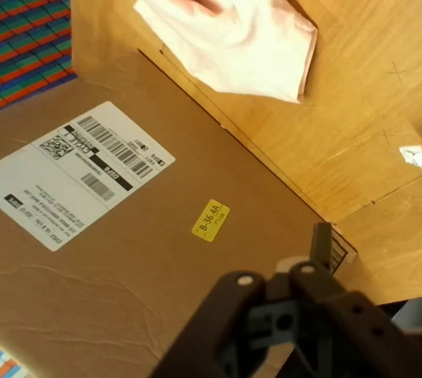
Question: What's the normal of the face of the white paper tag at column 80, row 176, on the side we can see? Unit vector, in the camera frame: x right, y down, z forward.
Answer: [0.22, -0.42, -0.88]

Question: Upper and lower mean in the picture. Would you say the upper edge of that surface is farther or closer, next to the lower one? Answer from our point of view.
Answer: Farther.

